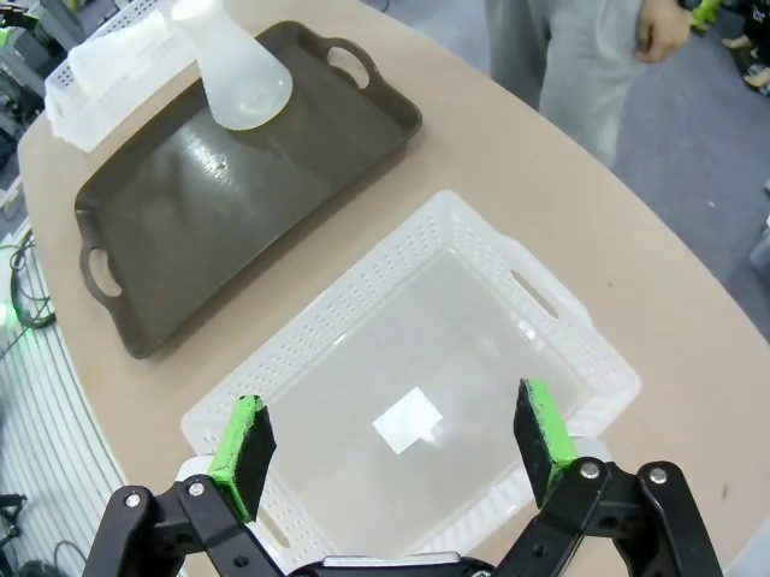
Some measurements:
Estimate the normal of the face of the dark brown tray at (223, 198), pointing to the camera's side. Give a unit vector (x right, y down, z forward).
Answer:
x=-0.16, y=-0.29, z=-0.95
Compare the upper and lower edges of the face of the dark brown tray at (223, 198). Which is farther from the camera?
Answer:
The upper edge.
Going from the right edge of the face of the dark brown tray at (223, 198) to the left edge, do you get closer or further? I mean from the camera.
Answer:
Further.
